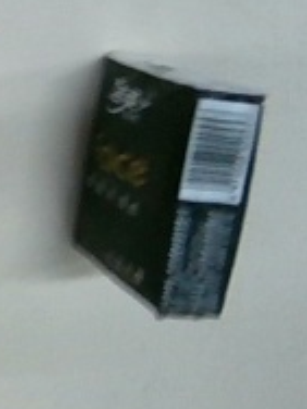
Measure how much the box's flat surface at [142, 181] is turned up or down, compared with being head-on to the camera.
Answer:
2° up
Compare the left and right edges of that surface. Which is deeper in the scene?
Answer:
left
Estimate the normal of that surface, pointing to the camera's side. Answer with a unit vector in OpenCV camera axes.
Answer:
x=-0.79, y=-0.01, z=-0.61
